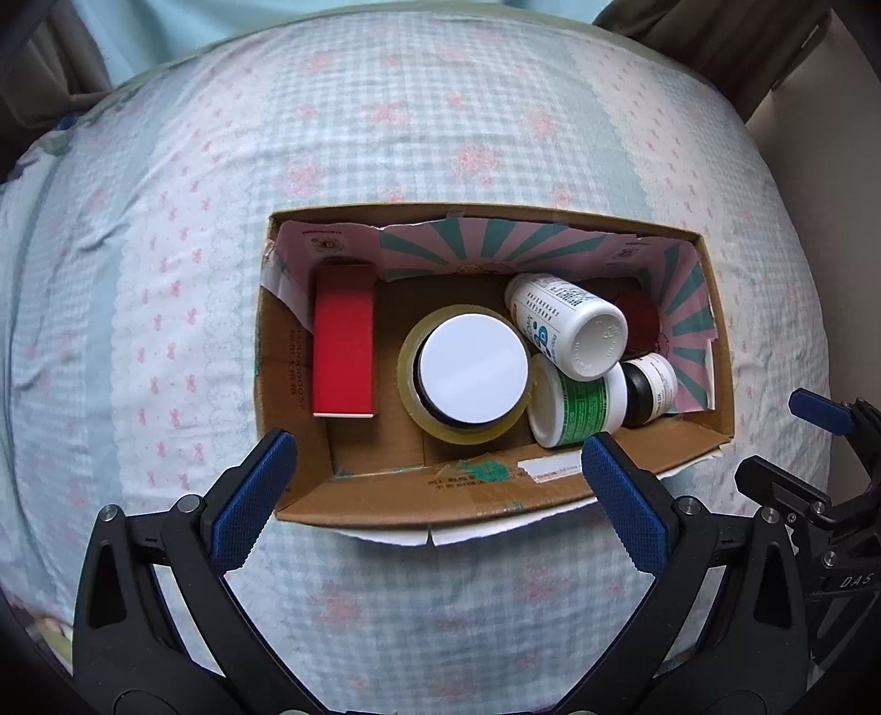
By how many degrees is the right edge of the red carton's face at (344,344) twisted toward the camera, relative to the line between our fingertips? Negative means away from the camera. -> -5
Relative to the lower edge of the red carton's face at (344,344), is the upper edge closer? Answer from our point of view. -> no
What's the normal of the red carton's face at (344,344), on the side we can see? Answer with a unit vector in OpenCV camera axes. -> (0.10, -0.11, -0.99)
